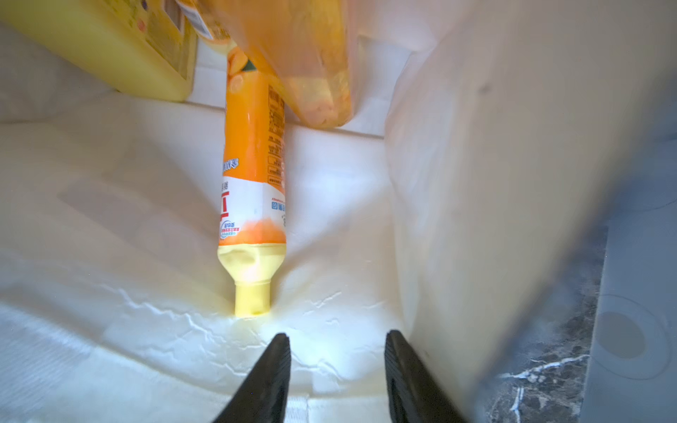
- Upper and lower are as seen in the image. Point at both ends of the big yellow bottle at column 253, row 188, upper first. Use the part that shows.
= column 257, row 52 and column 249, row 316
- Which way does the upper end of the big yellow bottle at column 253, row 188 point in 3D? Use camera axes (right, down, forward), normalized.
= [0.01, -1.00, 0.06]
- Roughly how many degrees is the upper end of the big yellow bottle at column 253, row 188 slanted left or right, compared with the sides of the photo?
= Right by 2°.
